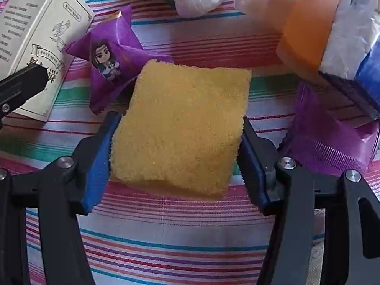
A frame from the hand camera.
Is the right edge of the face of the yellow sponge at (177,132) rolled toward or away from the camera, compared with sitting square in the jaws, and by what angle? 3 deg toward
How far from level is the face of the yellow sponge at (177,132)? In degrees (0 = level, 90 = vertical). 16 deg
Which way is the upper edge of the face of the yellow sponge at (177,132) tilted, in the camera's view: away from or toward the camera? away
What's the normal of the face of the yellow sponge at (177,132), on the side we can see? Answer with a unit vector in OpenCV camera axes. (0.01, -0.24, -0.97)
